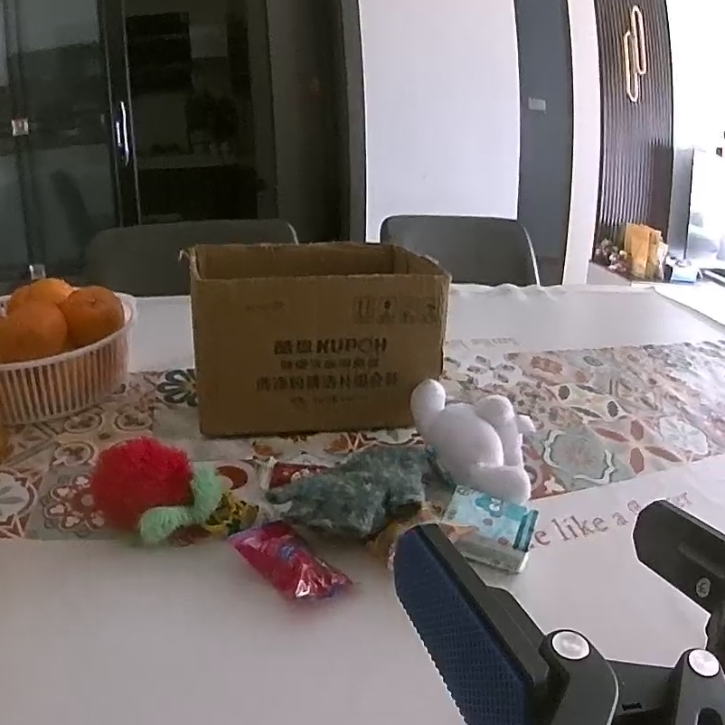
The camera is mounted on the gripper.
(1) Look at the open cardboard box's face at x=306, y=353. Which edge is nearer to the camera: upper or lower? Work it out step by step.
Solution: Normal (right, down, forward): (0.27, 0.41, -0.87)
Result: Upper
